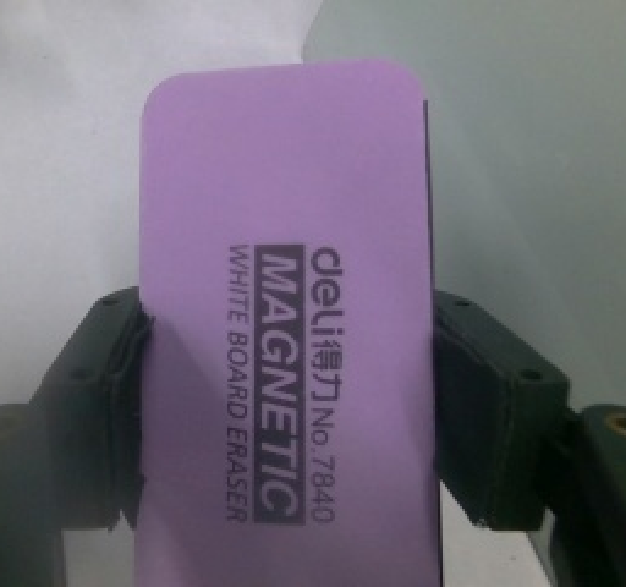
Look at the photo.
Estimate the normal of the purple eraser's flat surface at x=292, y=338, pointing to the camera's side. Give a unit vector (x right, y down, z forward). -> (-0.02, -0.06, -1.00)
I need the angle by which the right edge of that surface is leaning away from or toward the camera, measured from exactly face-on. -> Toward by 4 deg.
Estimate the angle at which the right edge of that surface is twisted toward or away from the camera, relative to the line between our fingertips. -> Toward by 10 deg.
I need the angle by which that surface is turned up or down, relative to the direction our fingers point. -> Up by 21 deg.
